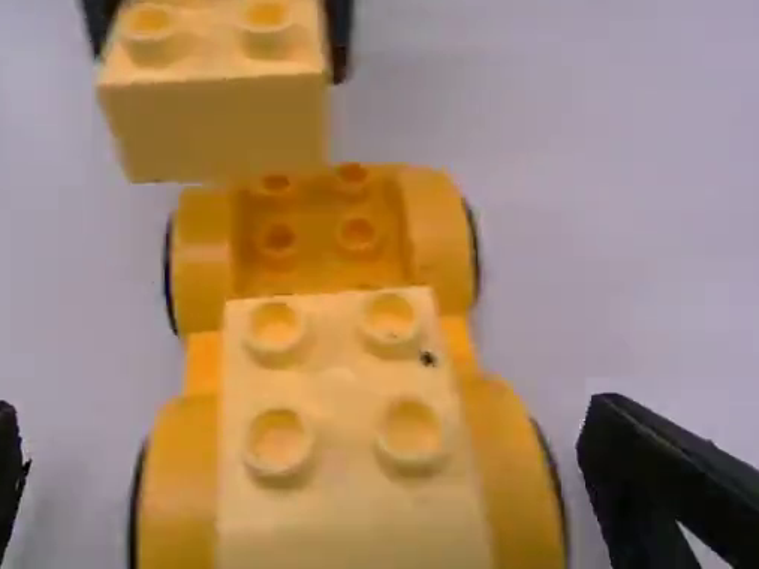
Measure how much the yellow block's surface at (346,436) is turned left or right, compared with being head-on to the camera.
0°.

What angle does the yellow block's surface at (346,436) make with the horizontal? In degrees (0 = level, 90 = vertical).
5°.

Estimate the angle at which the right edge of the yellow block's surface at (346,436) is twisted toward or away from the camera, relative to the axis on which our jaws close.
2° toward.

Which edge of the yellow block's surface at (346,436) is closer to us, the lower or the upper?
Lower.

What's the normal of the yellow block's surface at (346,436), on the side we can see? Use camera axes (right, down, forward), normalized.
x=0.04, y=-0.64, z=-0.77

